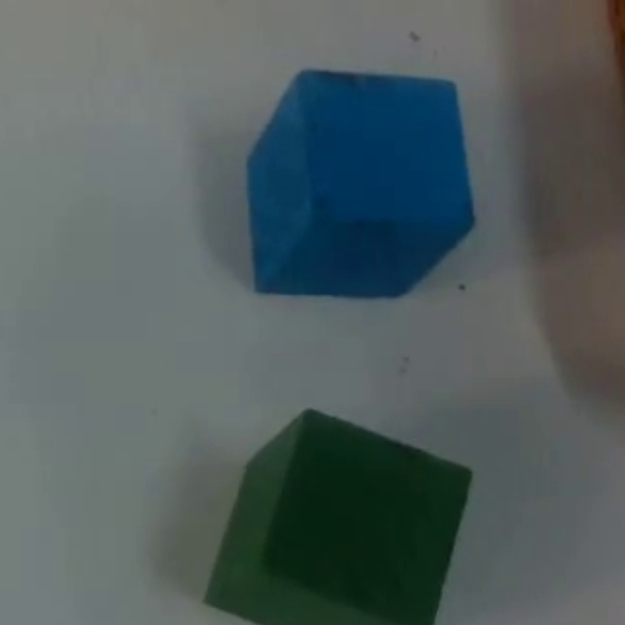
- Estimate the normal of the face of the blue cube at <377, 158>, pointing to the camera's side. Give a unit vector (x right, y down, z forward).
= x=0.33, y=-0.42, z=-0.85
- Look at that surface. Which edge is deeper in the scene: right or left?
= The right edge.
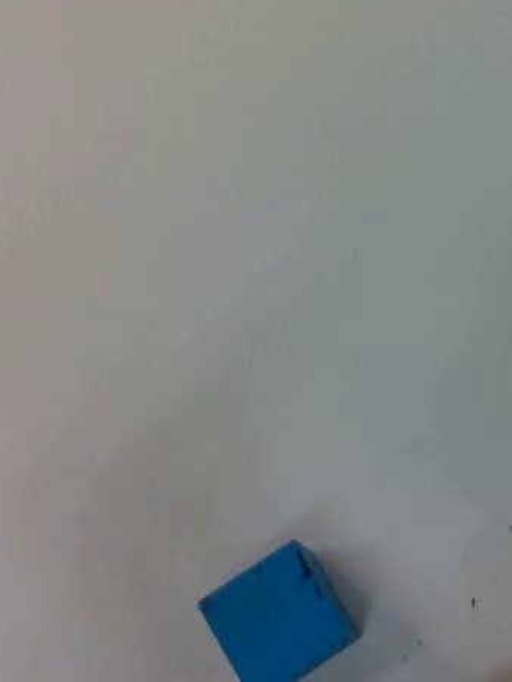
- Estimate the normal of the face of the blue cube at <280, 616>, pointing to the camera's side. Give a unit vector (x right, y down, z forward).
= x=-0.21, y=-0.33, z=-0.92
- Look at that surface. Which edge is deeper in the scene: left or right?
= The left edge.
